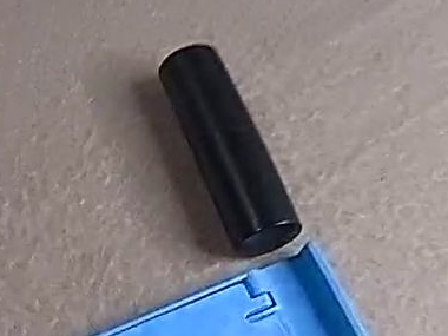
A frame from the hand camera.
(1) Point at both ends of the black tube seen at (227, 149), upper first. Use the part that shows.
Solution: (181, 48) and (270, 252)
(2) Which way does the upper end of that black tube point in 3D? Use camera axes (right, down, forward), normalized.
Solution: [-0.35, -0.84, 0.41]
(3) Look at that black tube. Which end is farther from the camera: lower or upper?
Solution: Upper
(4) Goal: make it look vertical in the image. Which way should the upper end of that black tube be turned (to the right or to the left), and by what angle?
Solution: Turn it right by 24 deg
